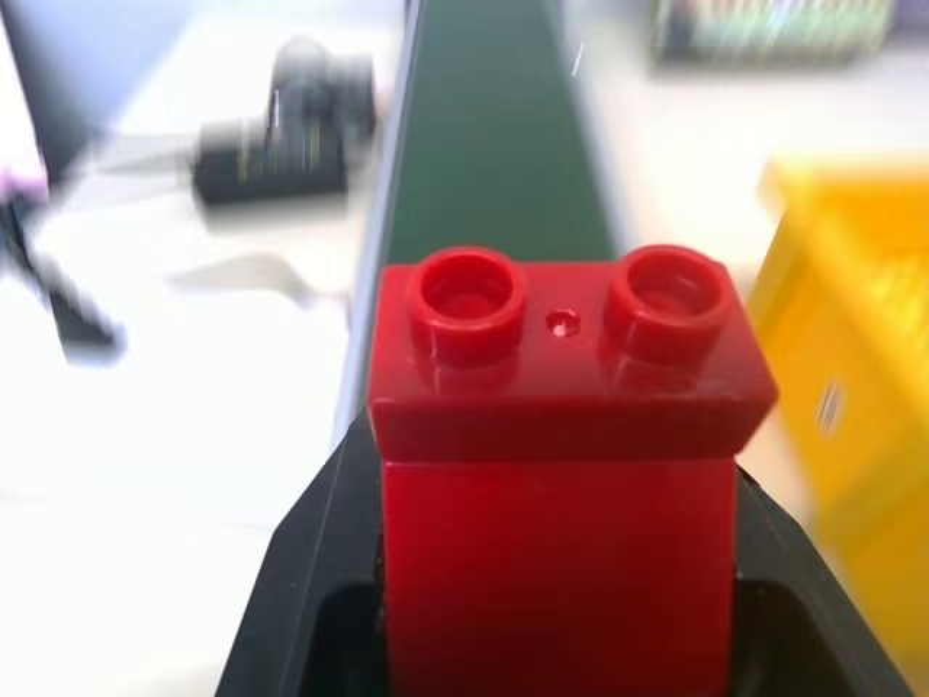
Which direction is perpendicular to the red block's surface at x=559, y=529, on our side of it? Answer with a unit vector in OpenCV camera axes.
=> x=0.01, y=0.06, z=-1.00
